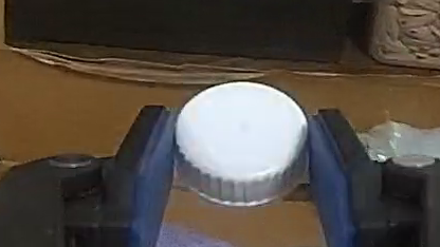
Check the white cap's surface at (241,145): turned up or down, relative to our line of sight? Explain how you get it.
Normal (right, down, forward): [-0.02, -0.54, -0.84]
Result: up
